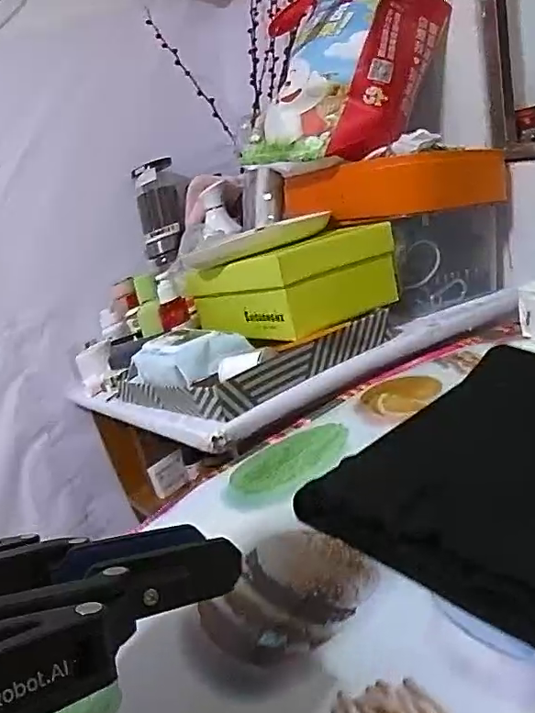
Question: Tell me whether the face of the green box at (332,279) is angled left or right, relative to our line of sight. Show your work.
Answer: Normal (right, down, forward): (0.47, 0.10, -0.87)
Result: right

